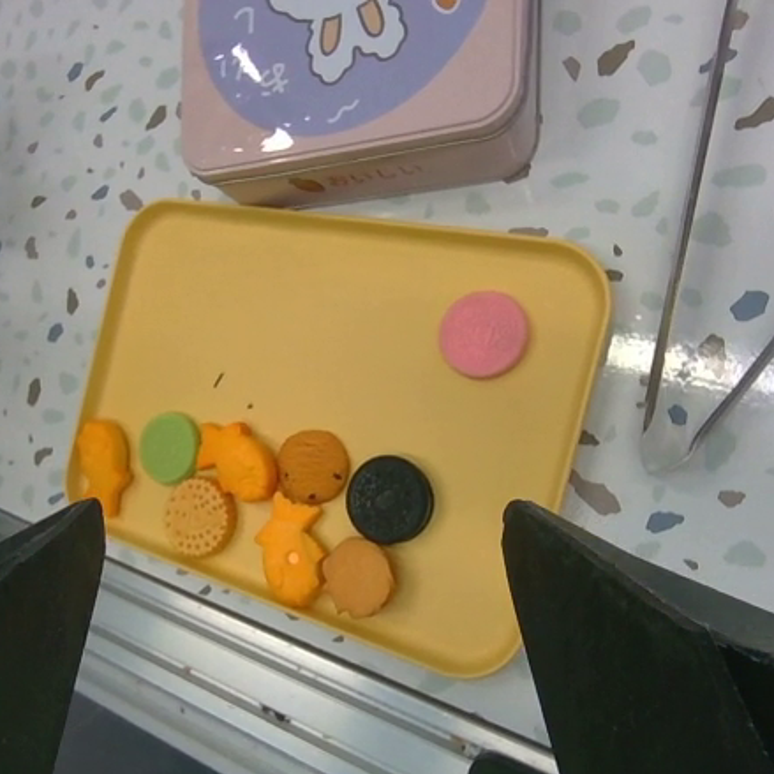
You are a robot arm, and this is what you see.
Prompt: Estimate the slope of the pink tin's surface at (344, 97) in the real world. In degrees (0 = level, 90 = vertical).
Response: 4 deg.

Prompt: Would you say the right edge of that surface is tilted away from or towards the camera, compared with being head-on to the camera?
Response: Towards.

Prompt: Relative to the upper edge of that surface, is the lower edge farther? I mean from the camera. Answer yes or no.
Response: No.

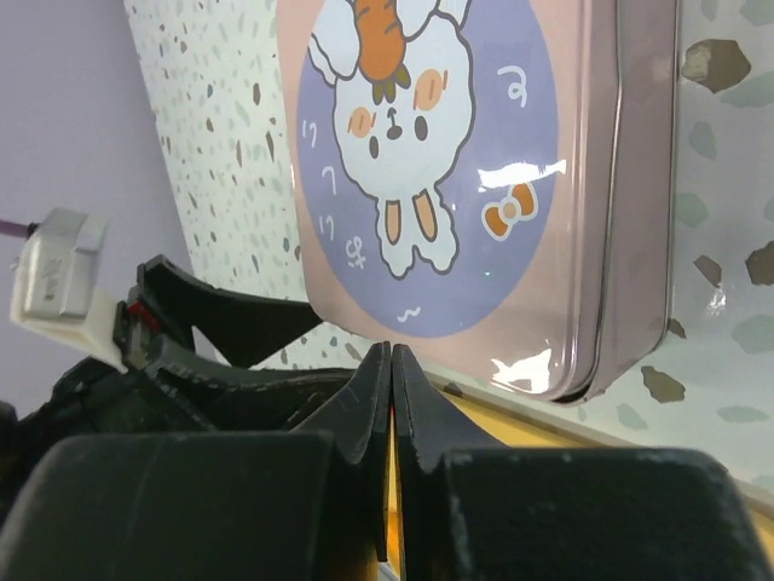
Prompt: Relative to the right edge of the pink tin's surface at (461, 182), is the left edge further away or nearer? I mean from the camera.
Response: Further away.

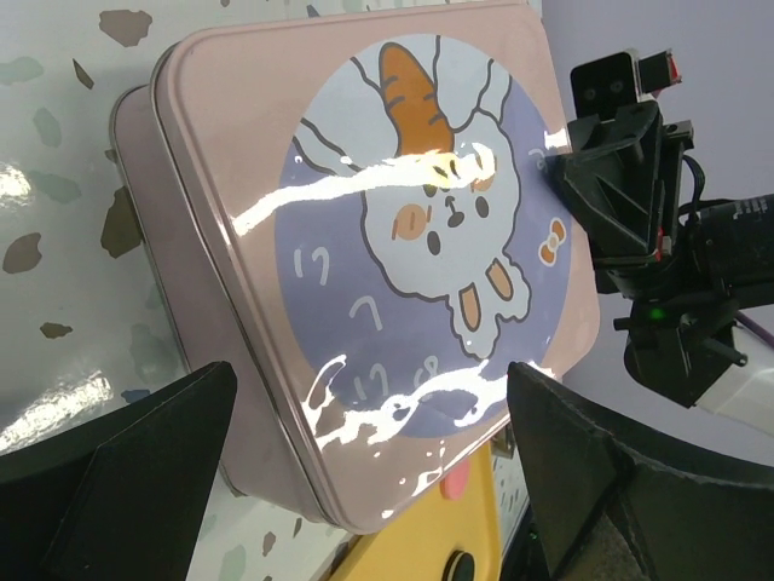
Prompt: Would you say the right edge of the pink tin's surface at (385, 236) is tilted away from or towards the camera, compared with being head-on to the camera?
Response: Away.

